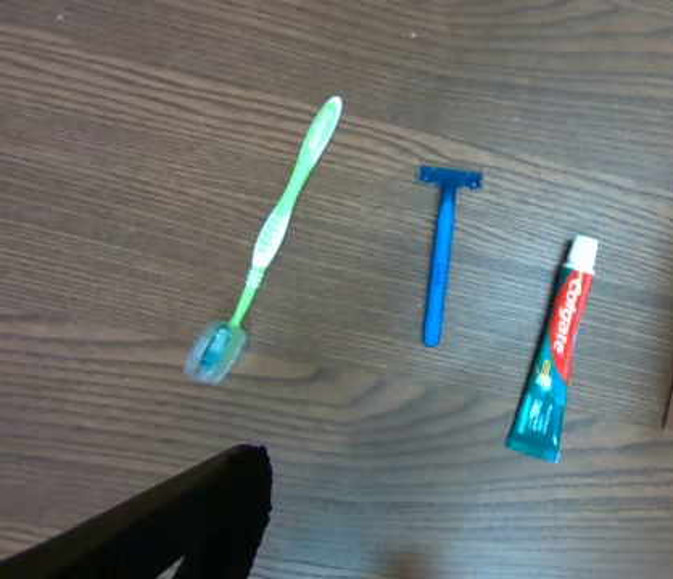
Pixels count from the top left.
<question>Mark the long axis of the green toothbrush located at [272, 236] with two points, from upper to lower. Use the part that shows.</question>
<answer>[336, 95] and [206, 383]</answer>
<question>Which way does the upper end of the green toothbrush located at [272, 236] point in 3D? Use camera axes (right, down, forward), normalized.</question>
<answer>(0.38, -0.93, 0.02)</answer>
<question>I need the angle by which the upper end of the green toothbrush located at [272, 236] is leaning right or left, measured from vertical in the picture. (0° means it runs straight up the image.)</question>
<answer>24 degrees right</answer>
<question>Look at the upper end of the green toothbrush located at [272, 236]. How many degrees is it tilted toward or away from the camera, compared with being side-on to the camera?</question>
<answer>4 degrees away from the camera</answer>
